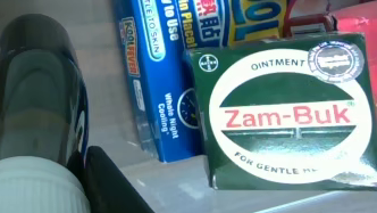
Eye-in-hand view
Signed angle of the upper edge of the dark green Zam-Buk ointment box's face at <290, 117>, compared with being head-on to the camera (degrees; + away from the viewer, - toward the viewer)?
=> -13
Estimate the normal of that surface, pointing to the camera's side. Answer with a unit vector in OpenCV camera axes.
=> (0.03, 0.20, -0.98)
